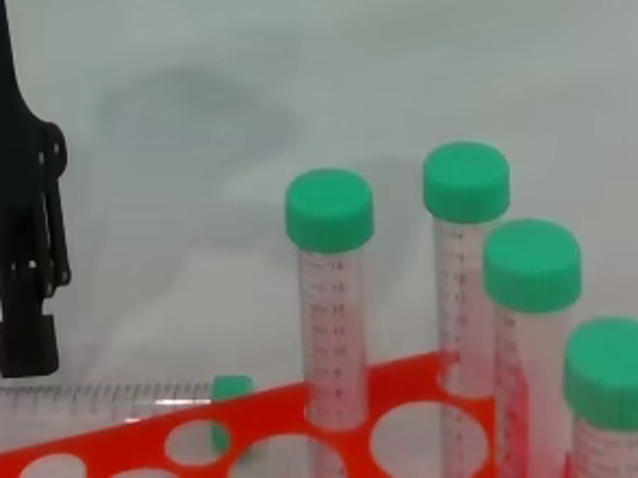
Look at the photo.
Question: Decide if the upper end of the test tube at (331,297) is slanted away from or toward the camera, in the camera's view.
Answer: toward

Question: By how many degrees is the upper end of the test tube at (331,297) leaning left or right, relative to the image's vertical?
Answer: left by 3°

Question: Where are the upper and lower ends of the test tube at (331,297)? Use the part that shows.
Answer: (324,170) and (339,431)

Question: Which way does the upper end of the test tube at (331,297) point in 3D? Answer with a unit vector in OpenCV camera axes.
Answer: x=-0.04, y=-0.77, z=-0.63

